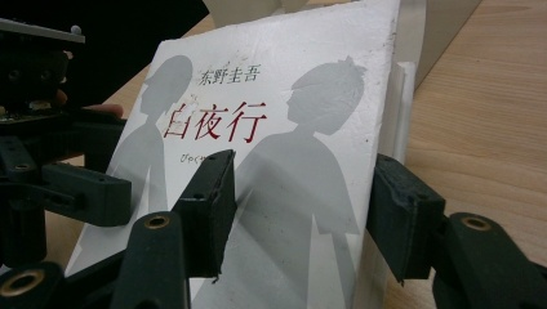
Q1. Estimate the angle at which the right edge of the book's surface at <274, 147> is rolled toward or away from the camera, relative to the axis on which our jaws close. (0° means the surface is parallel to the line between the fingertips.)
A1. 28 deg toward

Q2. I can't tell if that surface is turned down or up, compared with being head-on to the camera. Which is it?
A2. Up

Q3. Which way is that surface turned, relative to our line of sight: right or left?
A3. Left

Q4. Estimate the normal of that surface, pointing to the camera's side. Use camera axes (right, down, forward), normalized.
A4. [-0.47, -0.36, -0.80]

